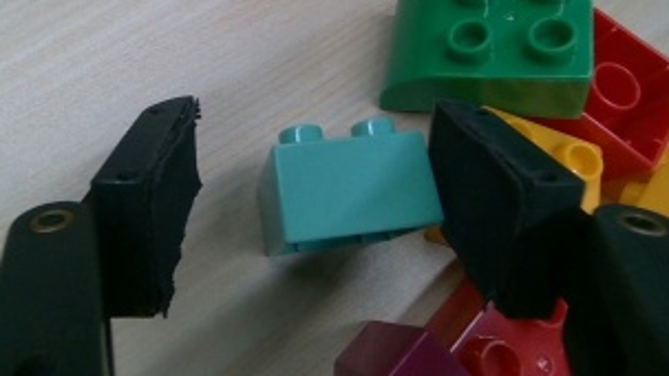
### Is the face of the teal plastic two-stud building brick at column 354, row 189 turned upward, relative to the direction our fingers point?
yes

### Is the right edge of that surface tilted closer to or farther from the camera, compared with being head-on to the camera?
farther

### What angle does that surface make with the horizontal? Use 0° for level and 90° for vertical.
2 degrees

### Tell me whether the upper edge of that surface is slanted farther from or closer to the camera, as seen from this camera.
farther

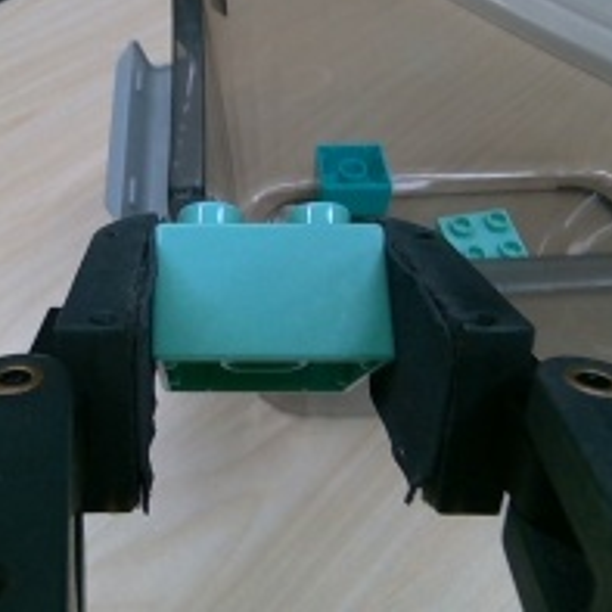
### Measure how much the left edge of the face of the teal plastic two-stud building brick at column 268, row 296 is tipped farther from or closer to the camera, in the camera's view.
4 degrees closer

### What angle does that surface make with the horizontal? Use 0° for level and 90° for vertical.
18 degrees

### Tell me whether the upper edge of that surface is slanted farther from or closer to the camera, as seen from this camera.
farther

